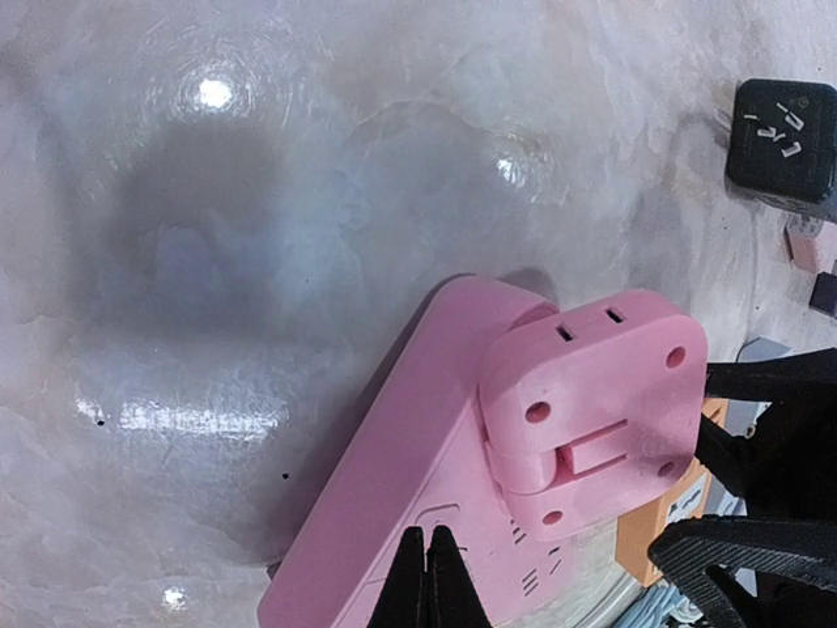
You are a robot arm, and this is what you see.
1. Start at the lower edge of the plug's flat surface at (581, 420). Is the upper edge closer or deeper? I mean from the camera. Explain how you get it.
Normal (right, down, forward): x=0.13, y=0.38, z=-0.91
Result: closer
